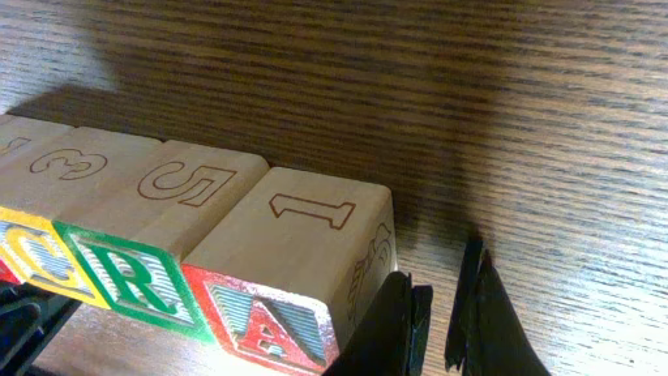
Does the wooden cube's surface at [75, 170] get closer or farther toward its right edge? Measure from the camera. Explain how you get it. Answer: Normal (right, down, forward): x=-0.16, y=-0.77, z=-0.62
Result: closer
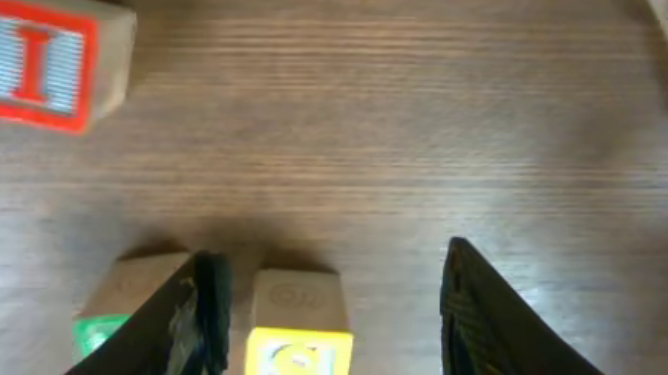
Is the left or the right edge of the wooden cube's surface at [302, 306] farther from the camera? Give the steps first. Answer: Normal (right, down, forward): x=0.13, y=-0.89, z=-0.43
Result: right
